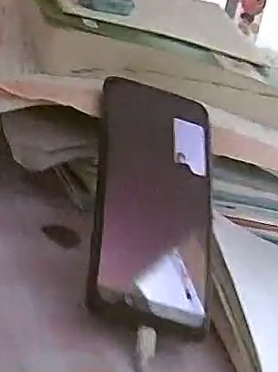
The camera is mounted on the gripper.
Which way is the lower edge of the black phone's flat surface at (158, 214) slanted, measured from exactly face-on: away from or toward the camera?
toward
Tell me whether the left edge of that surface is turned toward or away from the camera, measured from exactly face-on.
toward
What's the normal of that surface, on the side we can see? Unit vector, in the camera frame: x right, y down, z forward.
x=0.34, y=-0.49, z=-0.80
